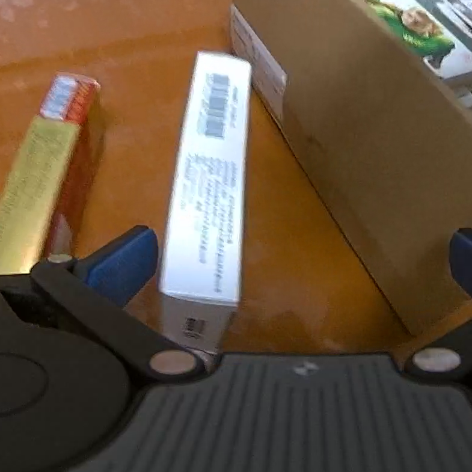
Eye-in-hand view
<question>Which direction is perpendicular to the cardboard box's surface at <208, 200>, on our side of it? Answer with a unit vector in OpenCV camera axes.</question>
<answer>(0.12, -0.44, -0.89)</answer>
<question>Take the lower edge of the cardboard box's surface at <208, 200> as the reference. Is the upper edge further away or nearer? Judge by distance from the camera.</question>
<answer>Further away</answer>
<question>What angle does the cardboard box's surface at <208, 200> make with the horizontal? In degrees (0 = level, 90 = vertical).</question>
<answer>1°</answer>
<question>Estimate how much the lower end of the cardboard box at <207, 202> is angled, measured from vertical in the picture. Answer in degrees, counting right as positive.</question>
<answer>-6</answer>
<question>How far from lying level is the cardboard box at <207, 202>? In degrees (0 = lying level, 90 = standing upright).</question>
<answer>2°</answer>
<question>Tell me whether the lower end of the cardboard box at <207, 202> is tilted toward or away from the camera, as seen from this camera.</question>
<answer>Toward the camera</answer>
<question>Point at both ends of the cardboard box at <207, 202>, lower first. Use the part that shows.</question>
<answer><195, 350> and <227, 54></answer>
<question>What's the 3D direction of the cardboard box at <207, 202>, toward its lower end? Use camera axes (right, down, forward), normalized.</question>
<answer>(-0.06, 0.90, -0.43)</answer>
